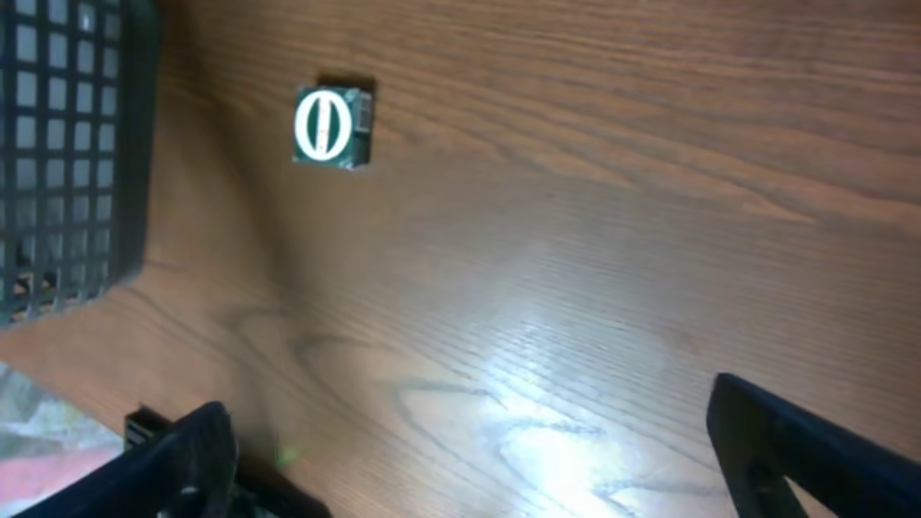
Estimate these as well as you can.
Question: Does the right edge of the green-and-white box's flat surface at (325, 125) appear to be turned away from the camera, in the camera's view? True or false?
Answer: false

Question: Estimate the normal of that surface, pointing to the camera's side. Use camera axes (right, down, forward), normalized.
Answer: (-0.37, 0.14, -0.92)

